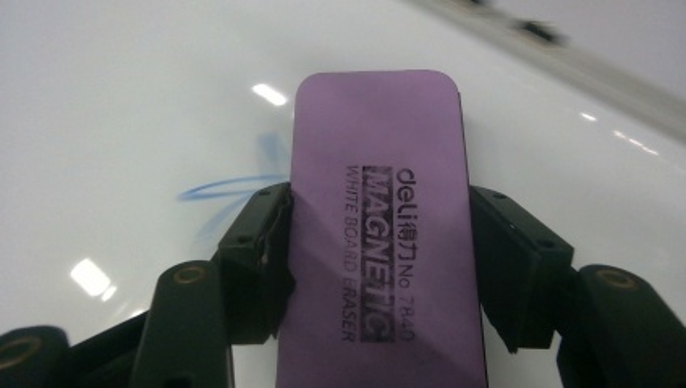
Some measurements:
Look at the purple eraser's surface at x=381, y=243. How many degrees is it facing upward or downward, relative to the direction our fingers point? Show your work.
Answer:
Normal (right, down, forward): x=-0.07, y=-0.25, z=-0.97
Fingers: x=-0.01, y=-0.31, z=0.95
Result: 32 deg up.
